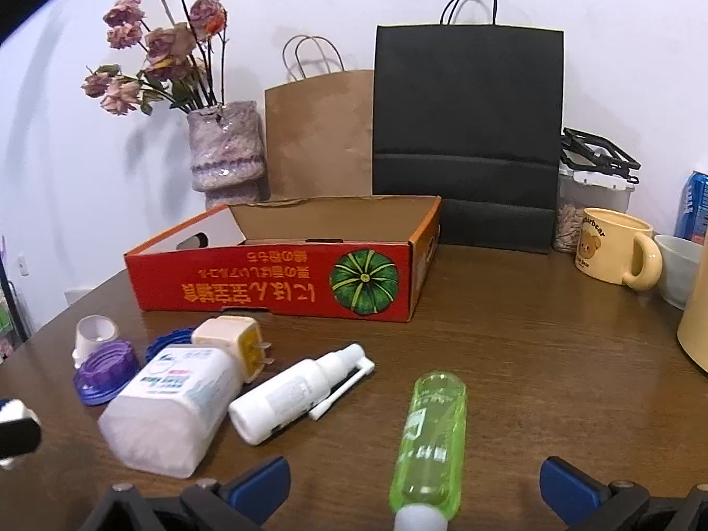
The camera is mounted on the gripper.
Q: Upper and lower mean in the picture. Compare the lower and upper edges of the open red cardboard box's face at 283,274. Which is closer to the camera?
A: the upper edge
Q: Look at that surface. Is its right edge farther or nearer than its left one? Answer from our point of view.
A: nearer
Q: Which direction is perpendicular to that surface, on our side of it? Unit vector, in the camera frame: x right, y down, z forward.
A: x=-0.28, y=0.39, z=-0.88
